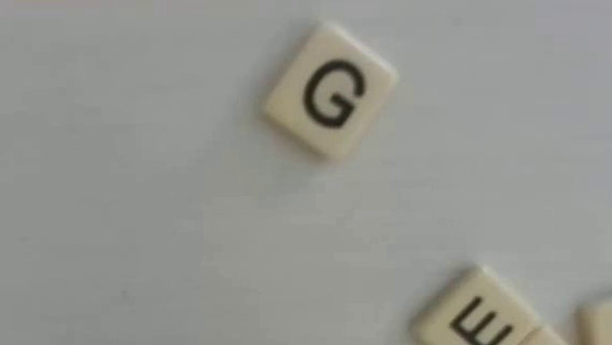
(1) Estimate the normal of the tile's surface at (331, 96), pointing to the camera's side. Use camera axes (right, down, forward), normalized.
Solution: (0.29, 0.03, -0.96)
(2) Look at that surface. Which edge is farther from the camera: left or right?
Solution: Right.
